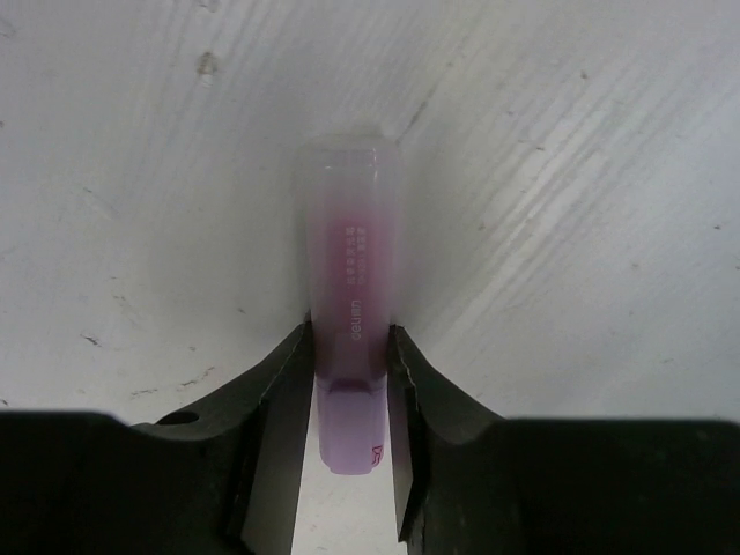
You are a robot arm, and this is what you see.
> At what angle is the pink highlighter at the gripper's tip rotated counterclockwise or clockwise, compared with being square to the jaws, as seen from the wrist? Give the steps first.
Ends: upper x=345, y=132; lower x=353, y=474
Axis, lower to upper (right, down, forward): x=0.00, y=-0.90, z=-0.43
Fingers: x=0.01, y=-0.77, z=0.64
Result: 1 deg CCW
